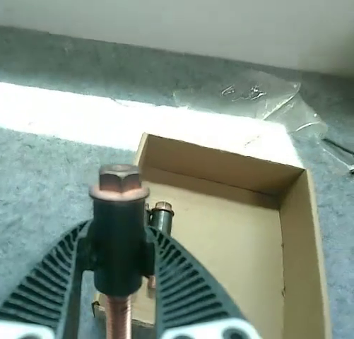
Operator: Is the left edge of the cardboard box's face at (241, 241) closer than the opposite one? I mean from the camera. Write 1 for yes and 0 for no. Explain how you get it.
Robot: Normal (right, down, forward): x=0.20, y=-0.57, z=-0.80
Result: 1
